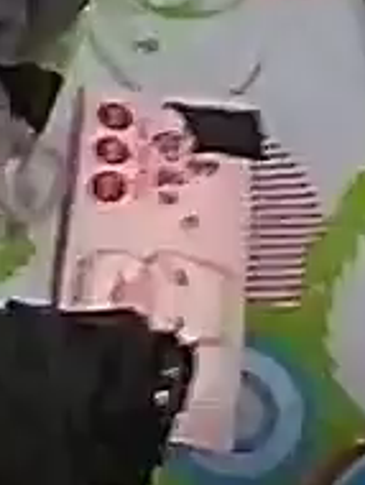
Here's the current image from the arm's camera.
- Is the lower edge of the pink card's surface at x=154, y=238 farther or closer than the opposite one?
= closer
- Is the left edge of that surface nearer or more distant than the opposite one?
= nearer
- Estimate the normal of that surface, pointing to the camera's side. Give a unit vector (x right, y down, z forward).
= (0.23, -0.52, -0.82)
